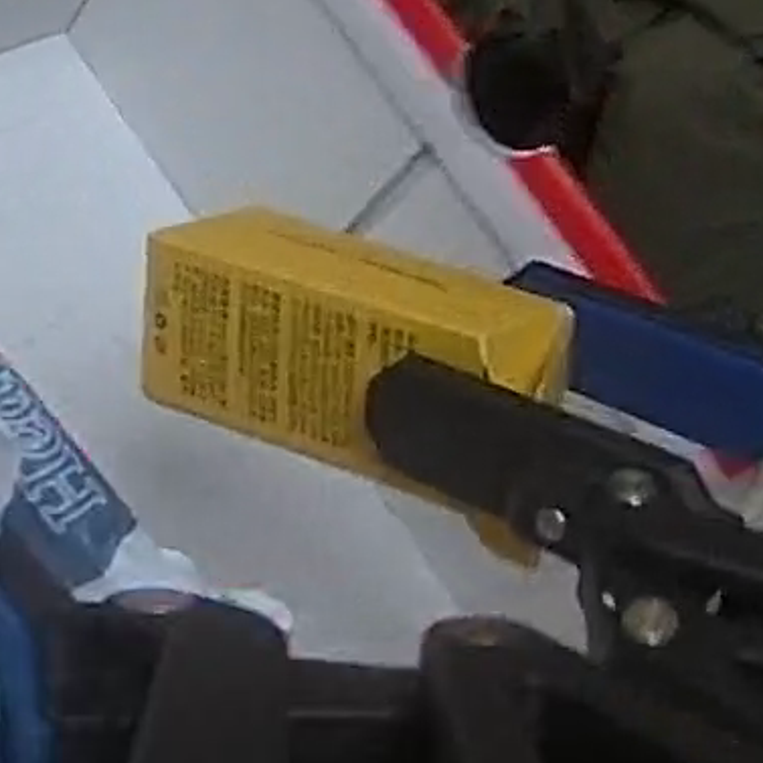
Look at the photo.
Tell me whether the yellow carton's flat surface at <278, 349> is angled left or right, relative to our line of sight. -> left
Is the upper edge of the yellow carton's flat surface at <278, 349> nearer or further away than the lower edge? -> nearer
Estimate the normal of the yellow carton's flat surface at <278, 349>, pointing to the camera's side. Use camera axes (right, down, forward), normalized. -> [-0.53, 0.34, -0.77]
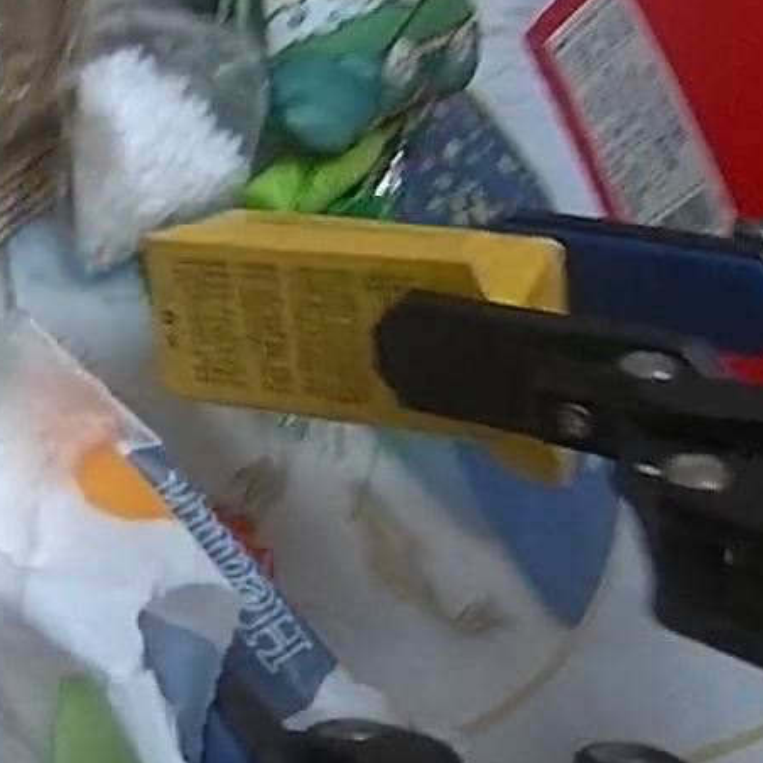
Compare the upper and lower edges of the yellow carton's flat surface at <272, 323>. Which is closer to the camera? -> the upper edge
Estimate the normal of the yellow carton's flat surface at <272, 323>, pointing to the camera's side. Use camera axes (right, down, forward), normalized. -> [-0.50, 0.40, -0.77]
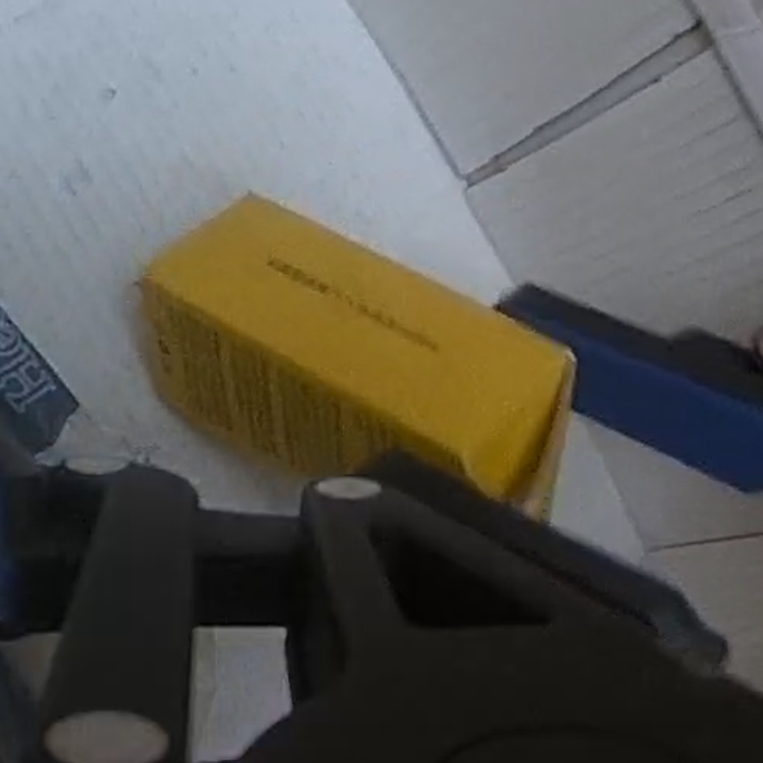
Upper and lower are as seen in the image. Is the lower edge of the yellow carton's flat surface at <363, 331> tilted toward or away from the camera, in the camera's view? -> toward the camera
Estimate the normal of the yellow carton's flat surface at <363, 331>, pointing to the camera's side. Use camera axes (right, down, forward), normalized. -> [0.00, -0.69, -0.73]
